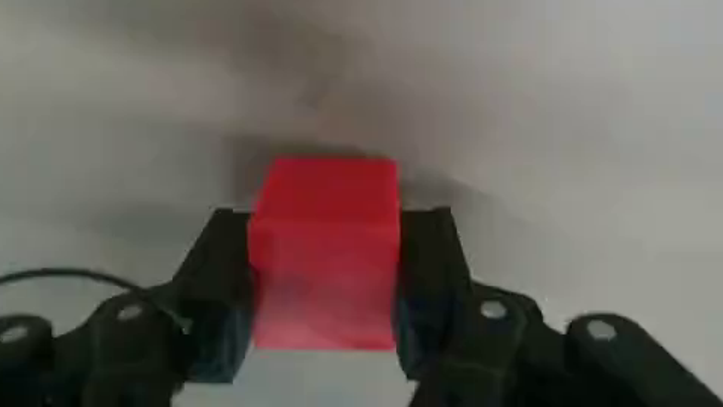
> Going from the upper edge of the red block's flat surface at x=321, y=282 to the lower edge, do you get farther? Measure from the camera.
yes
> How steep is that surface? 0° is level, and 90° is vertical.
3°
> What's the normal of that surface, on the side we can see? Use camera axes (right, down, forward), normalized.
x=-0.05, y=0.48, z=-0.87
